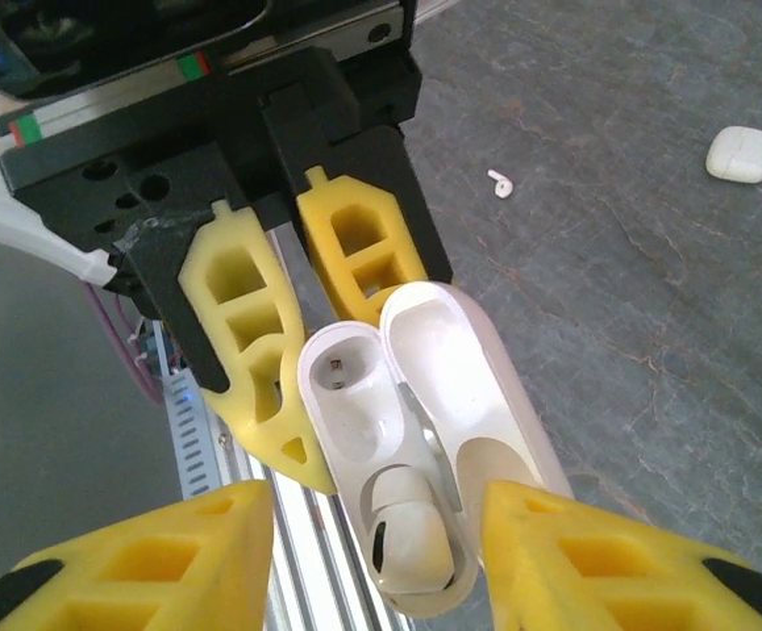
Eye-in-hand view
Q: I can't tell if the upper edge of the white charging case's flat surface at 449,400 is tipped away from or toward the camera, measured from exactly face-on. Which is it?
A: Toward.
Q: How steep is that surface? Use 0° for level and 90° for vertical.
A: 34°.
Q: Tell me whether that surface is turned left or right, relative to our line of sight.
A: Left.
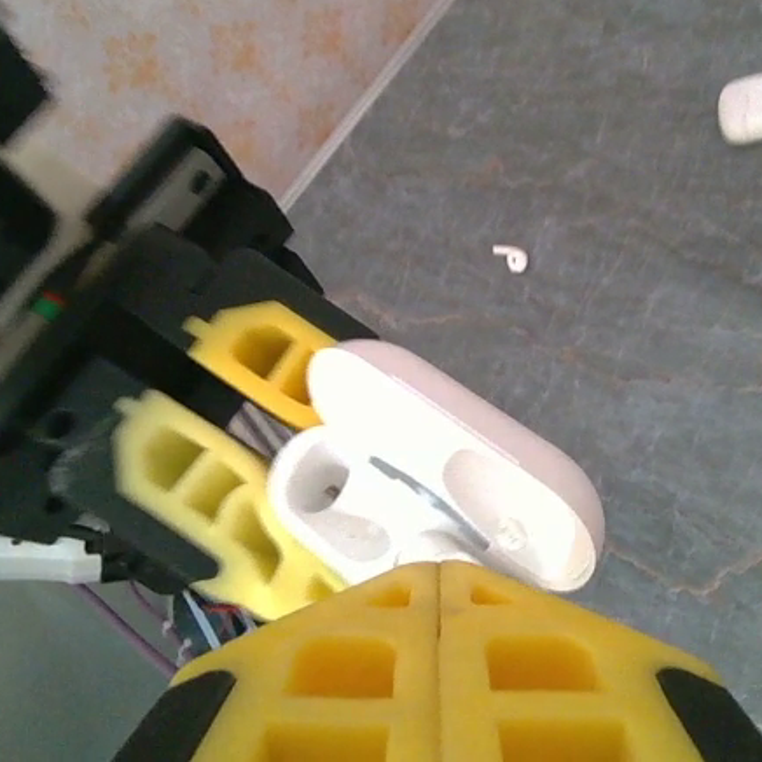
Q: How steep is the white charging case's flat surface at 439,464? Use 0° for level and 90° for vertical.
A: 39°.
